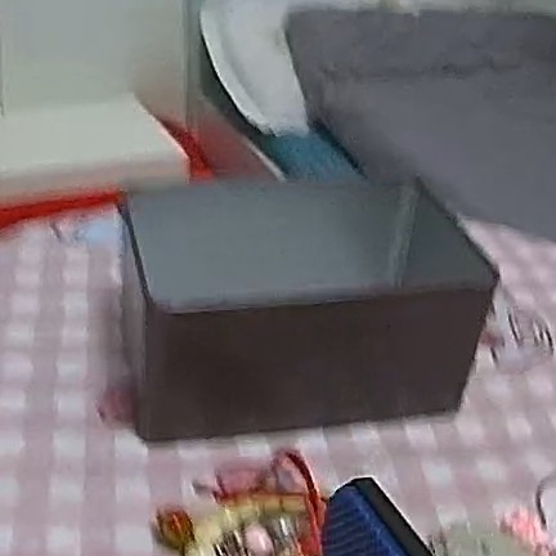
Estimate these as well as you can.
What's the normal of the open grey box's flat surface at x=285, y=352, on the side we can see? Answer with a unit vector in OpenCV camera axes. (0.27, 0.54, -0.80)
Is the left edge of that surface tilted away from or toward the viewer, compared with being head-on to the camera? toward the viewer
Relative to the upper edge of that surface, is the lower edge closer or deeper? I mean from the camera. deeper
